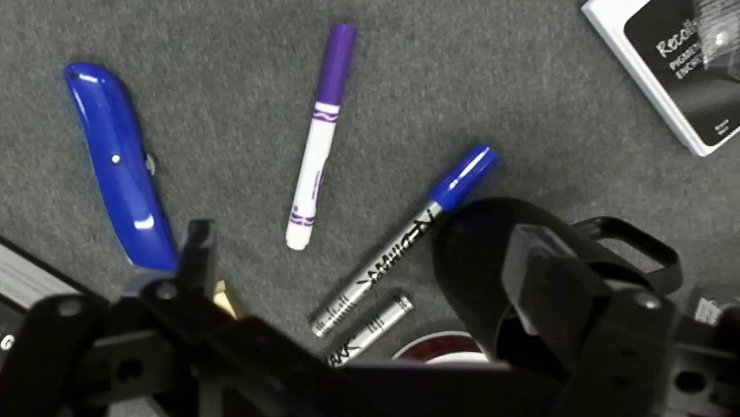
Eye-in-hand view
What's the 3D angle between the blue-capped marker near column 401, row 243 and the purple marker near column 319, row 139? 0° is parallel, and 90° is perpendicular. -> 28 degrees
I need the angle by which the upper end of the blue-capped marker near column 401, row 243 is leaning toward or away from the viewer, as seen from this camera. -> 8 degrees toward the viewer
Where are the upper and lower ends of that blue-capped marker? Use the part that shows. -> column 491, row 149 and column 314, row 333
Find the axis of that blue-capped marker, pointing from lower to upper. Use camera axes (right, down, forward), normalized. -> x=0.67, y=-0.73, z=-0.12
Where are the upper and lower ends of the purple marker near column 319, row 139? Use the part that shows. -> column 345, row 23 and column 294, row 249
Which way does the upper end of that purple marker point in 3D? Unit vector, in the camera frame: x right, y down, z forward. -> x=0.25, y=-0.93, z=-0.27
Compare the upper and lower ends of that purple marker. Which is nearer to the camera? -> the upper end
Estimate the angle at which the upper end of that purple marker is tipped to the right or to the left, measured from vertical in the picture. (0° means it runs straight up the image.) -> 13 degrees to the right
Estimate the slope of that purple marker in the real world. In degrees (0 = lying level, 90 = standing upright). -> 1 degree
